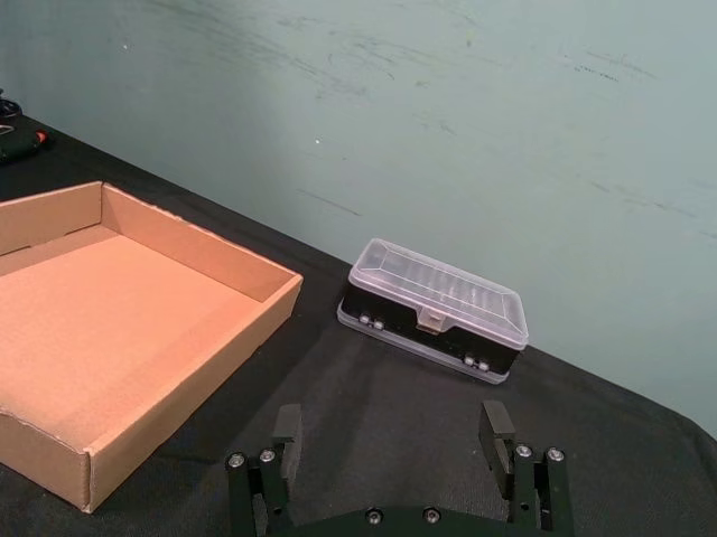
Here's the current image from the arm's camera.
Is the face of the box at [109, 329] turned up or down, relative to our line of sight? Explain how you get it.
Normal (right, down, forward): (0.31, -0.84, -0.44)
Result: Up.
